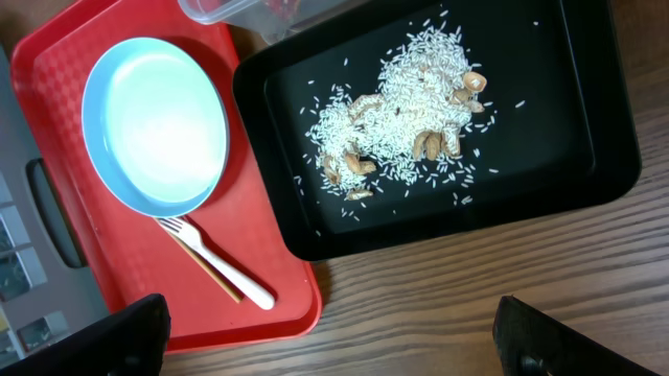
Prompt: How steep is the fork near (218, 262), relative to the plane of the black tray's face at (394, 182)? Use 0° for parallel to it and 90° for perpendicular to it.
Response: 1°.

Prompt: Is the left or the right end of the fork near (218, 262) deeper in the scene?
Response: Left.

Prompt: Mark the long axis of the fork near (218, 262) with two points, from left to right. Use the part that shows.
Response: (163, 215) and (272, 307)

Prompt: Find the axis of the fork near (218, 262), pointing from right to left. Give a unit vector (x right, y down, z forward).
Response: [-0.79, -0.60, 0.12]

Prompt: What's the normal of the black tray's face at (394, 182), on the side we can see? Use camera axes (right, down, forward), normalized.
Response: [-0.28, 0.22, -0.94]

